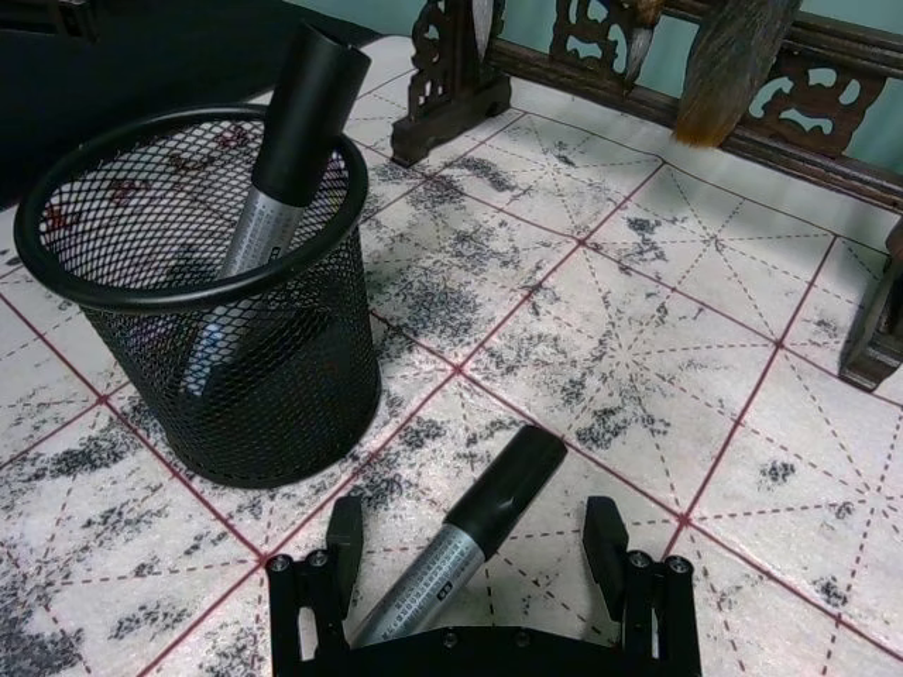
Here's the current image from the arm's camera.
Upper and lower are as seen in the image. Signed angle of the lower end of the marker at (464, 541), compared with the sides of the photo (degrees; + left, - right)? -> 39
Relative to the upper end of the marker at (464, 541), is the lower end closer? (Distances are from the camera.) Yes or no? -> yes
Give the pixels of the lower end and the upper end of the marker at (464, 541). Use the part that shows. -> (368, 660) and (550, 433)
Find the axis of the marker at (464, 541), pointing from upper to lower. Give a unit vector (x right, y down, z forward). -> [-0.63, 0.61, -0.47]
